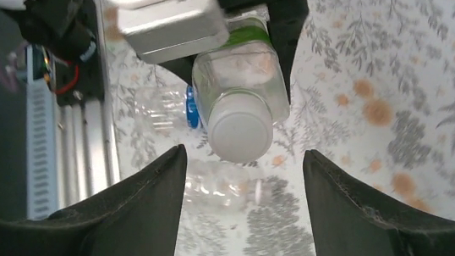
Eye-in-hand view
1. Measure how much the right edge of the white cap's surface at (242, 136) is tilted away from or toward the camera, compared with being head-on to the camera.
0°
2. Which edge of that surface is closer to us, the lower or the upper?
upper
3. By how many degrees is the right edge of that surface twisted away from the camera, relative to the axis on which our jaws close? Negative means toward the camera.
2
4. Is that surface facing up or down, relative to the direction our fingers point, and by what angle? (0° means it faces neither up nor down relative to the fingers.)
25° up
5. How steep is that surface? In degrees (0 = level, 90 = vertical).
47°
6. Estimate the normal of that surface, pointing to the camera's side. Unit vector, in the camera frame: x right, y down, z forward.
[-0.03, 0.45, -0.89]
